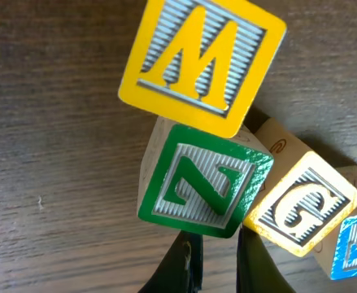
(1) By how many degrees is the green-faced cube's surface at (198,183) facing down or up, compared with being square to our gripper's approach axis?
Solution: 6° up
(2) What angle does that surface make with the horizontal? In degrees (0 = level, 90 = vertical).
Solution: 4°
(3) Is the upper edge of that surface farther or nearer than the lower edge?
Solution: Nearer
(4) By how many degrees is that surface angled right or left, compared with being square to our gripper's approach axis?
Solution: 8° right
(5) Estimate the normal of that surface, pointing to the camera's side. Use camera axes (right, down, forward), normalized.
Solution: [0.03, 0.34, -0.94]
